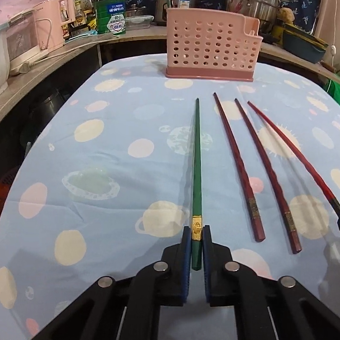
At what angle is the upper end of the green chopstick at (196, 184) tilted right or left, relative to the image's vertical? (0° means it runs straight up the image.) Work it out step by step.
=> Ends: upper (197, 98); lower (196, 270)
Result: 0 degrees
